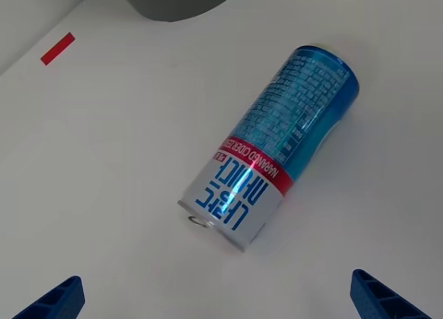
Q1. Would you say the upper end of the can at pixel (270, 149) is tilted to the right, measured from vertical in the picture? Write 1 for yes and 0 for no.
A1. 1

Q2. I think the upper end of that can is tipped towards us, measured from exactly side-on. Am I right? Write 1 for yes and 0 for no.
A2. 0

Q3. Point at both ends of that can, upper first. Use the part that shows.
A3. (336, 56) and (209, 234)

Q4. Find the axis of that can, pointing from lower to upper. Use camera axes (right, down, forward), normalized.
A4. x=0.58, y=-0.80, z=0.18

